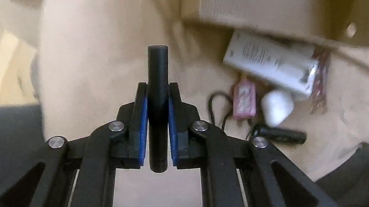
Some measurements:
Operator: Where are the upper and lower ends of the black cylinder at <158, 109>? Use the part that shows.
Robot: <158, 45> and <159, 172>
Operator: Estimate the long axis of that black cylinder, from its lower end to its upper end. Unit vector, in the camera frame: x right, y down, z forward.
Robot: (0.02, -0.95, -0.32)
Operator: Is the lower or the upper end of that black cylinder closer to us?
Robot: The upper end
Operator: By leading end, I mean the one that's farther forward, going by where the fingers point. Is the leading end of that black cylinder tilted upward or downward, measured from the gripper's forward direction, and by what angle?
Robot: Upward by 74 degrees
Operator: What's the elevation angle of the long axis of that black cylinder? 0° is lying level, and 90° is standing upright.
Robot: 16 degrees
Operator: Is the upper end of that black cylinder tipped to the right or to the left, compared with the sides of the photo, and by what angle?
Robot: 0 degrees
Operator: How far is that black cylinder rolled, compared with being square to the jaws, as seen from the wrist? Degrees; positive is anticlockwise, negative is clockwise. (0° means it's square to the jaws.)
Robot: 1
